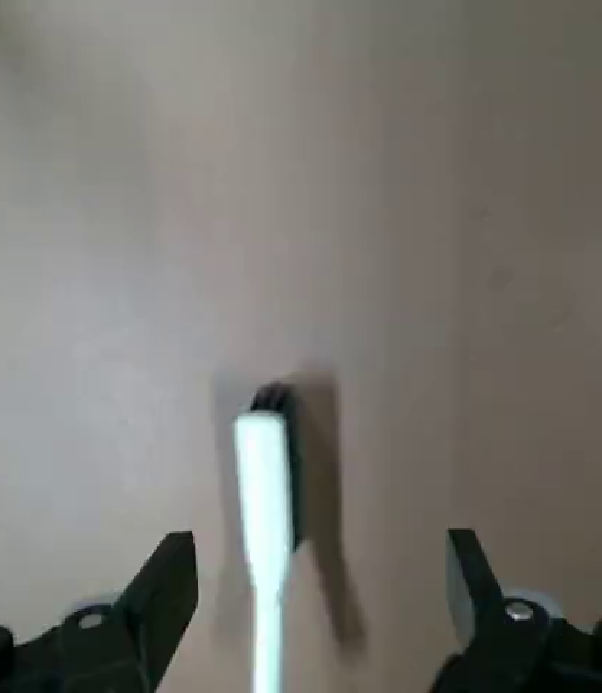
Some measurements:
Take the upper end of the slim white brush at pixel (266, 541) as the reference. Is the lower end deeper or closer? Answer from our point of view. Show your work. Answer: Ends: lower (273, 692); upper (259, 410)
Axis, upper to lower (right, down, forward): (0.01, 0.93, 0.37)
Result: Deeper.
